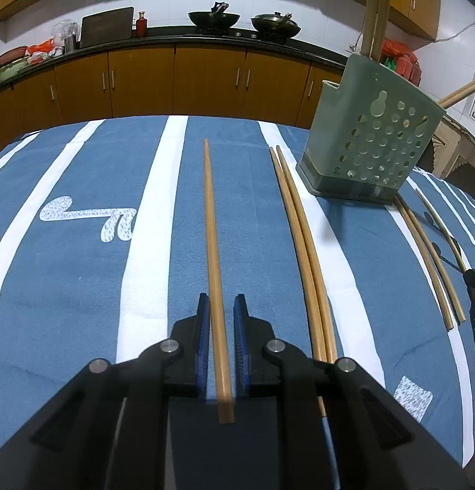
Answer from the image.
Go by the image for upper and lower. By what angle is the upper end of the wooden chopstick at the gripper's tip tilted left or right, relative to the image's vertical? Left by 4°
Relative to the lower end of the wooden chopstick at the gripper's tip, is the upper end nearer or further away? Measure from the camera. Further away
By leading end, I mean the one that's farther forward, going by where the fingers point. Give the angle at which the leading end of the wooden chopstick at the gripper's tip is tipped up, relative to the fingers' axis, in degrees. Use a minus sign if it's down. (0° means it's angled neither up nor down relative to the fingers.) 37
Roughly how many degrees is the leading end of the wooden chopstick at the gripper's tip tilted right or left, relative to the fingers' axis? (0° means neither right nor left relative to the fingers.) Left by 5°
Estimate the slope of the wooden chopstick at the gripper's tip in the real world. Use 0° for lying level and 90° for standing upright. 0°
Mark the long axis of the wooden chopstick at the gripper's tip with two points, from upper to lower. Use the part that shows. <205, 139> and <226, 423>
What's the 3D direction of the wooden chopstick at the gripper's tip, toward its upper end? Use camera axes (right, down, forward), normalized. x=-0.12, y=-0.78, z=0.61
